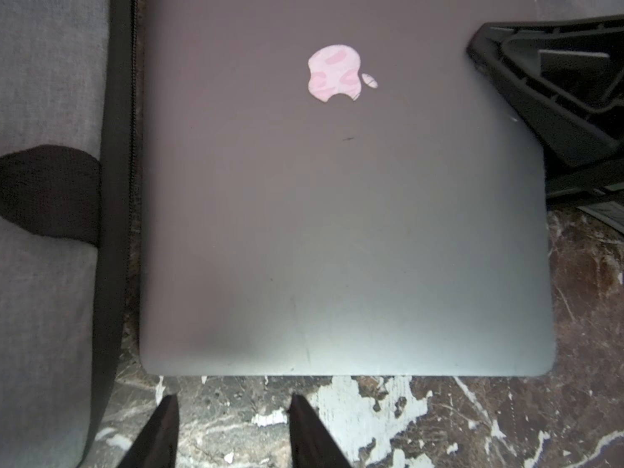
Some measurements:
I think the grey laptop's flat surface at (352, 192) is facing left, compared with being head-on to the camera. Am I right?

no

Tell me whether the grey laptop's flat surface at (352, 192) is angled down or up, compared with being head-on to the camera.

up

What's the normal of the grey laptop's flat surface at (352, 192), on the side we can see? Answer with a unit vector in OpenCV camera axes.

[0.33, -0.08, -0.94]

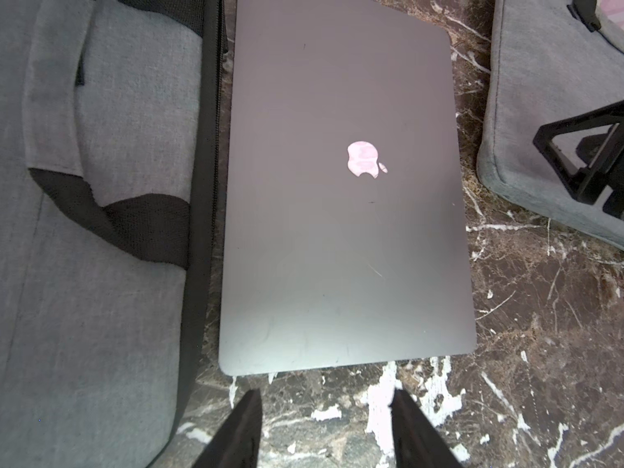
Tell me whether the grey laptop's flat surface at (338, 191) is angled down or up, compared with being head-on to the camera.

up

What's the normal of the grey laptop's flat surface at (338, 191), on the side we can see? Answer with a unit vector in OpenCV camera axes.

[0.28, -0.20, -0.94]

